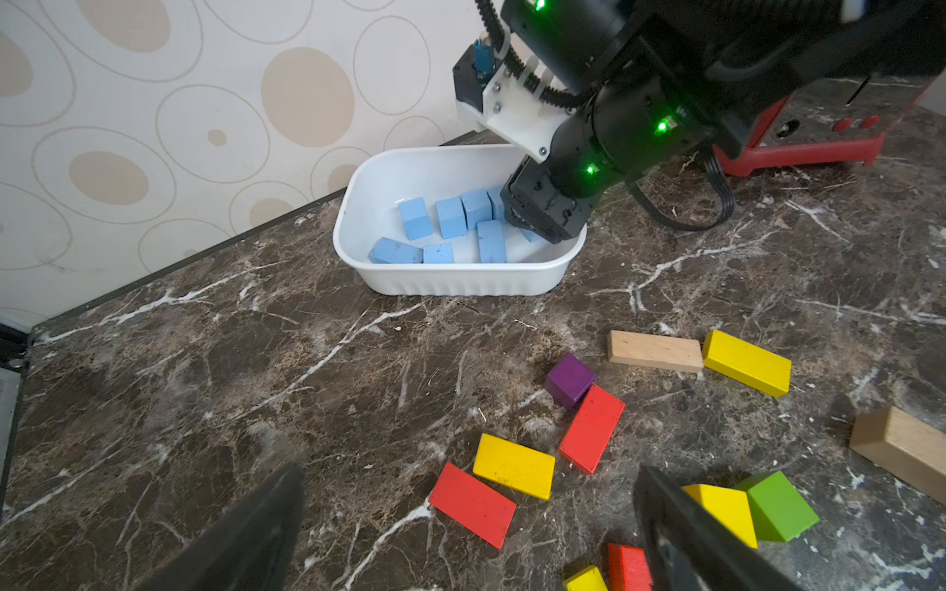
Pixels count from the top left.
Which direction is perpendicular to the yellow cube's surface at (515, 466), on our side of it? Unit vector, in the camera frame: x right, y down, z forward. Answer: (-0.07, -0.53, -0.84)
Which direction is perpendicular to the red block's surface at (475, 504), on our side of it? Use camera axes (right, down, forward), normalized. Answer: (-0.07, -0.53, -0.85)
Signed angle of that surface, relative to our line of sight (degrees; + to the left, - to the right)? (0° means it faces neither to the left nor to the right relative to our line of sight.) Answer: 4
